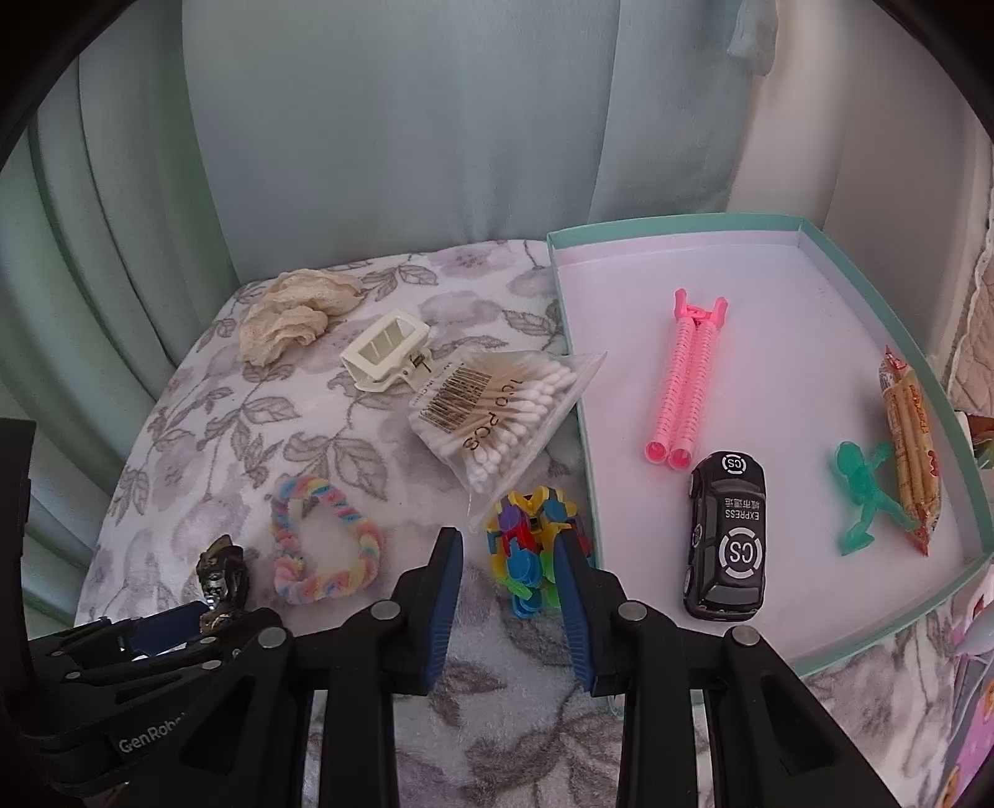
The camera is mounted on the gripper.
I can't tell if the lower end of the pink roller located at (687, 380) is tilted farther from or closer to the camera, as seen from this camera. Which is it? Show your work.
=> Ends: lower (668, 466); upper (701, 293)
Axis, upper to lower (right, down, forward): x=-0.42, y=0.79, z=-0.45
Result: closer
